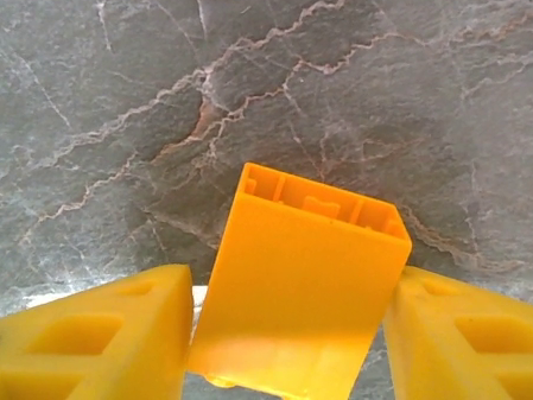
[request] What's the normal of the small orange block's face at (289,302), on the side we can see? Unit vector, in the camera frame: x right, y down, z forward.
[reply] (-0.09, 0.43, -0.90)
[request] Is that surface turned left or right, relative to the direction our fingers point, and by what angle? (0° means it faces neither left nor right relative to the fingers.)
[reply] Left by 3°
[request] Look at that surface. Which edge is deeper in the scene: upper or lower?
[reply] Lower
